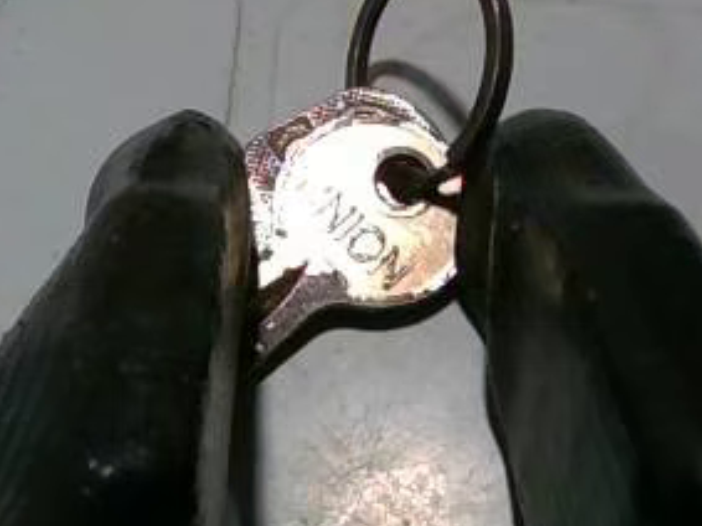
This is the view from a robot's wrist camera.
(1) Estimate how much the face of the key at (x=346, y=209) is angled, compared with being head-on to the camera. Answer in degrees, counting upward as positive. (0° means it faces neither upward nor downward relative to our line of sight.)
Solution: 39
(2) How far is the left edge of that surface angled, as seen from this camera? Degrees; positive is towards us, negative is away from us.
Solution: 3
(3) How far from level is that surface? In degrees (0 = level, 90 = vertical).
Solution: 8°.
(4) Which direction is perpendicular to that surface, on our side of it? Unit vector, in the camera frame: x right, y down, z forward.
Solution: x=0.05, y=-0.58, z=-0.81
